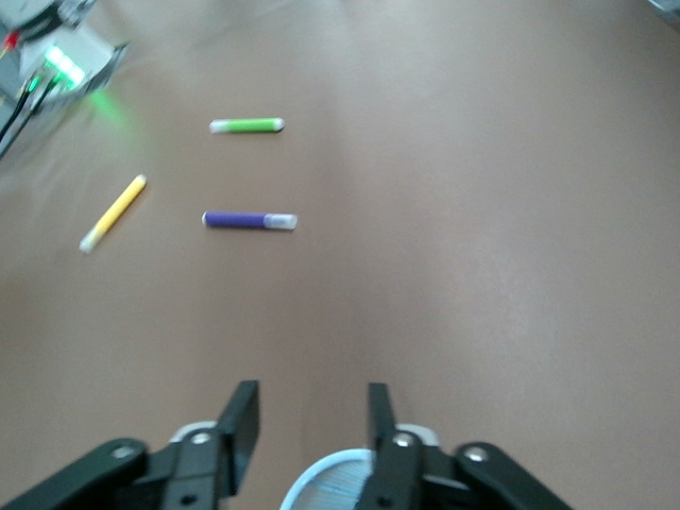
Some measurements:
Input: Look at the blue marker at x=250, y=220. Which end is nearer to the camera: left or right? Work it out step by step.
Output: Ends: right x=297, y=222; left x=202, y=218
Axis, left to right (right, down, forward): x=0.89, y=0.08, z=-0.45
Result: Right
